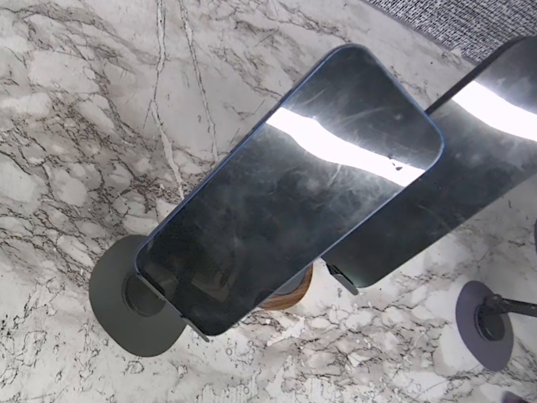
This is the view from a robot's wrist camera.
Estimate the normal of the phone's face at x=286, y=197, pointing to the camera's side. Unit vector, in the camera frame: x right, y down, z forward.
(0.22, 0.22, -0.95)
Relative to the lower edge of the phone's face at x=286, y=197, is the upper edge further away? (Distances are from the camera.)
no
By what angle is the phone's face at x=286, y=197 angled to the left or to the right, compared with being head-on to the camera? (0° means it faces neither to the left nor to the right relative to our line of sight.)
to the right by 15°
